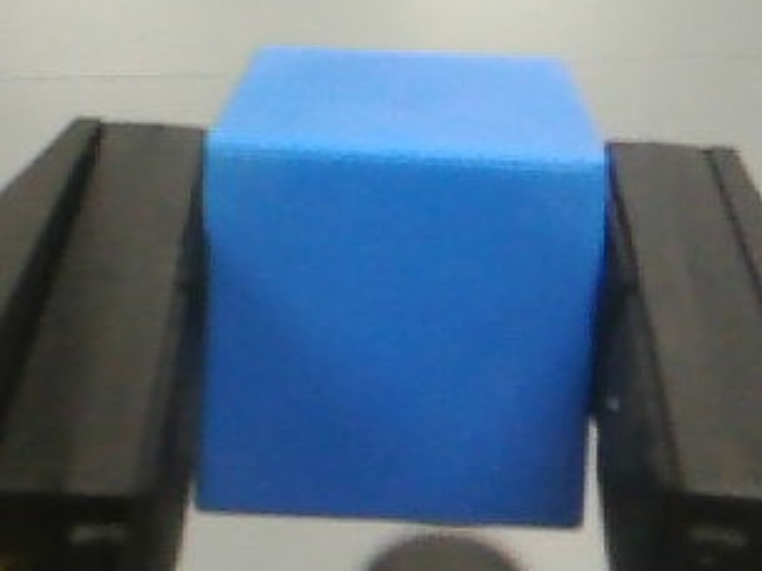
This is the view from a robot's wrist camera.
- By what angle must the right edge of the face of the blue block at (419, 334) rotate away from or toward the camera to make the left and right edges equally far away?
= Turn it 2° toward the camera.
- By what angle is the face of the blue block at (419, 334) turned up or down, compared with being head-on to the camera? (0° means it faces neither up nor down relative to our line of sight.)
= 35° down.
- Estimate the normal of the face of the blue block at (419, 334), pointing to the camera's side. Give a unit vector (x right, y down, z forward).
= x=0.00, y=0.55, z=-0.84
